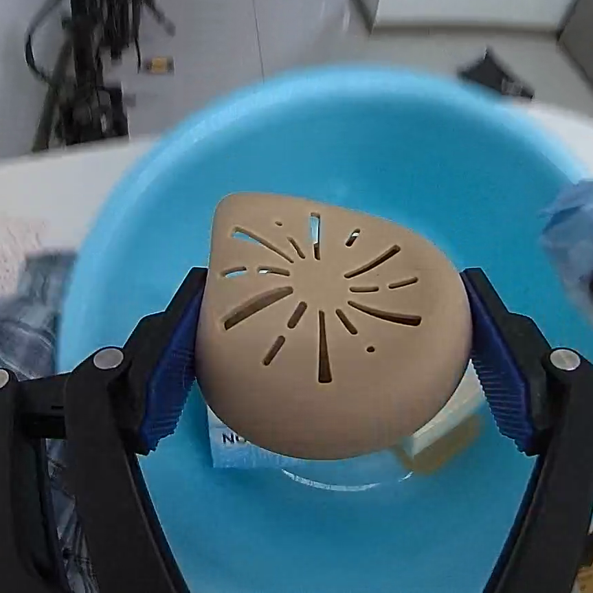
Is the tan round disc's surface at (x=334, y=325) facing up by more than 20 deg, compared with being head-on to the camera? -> yes
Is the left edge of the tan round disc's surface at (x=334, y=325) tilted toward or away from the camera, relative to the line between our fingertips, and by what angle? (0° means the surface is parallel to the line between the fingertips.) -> toward the camera by 4 deg
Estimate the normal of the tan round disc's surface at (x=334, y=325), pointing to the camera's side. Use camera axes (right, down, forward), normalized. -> (0.01, -0.57, -0.82)
